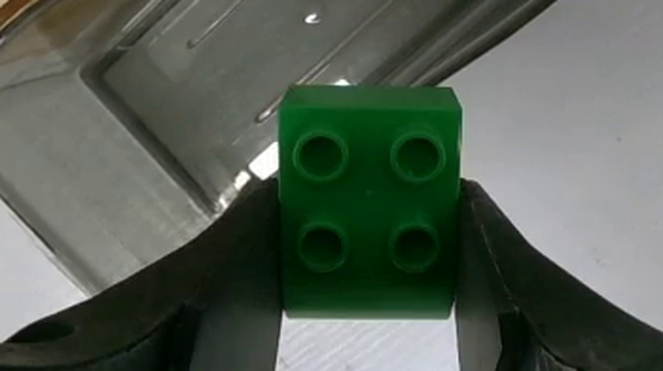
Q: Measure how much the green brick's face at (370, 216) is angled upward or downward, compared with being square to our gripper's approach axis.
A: Up by 39 degrees.
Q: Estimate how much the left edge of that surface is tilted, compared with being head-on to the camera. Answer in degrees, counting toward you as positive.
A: 0
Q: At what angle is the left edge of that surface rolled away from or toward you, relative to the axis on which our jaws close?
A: Toward by 2 degrees.
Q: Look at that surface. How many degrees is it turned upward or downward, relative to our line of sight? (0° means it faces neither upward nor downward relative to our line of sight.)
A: Down by 20 degrees.
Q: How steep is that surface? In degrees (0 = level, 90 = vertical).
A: 6 degrees.
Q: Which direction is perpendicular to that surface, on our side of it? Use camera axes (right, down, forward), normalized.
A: x=-0.06, y=0.30, z=-0.95
